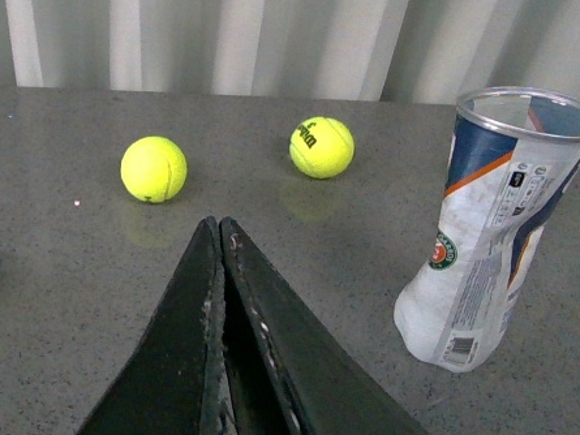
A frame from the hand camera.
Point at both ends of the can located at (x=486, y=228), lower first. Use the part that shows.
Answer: (x=439, y=369) and (x=534, y=87)
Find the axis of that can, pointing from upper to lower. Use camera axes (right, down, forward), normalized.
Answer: (-0.09, 0.78, 0.61)
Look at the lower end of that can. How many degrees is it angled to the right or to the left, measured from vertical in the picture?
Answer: To the left by 19 deg
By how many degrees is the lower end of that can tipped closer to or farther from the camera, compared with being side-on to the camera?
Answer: Farther from the camera by 37 deg
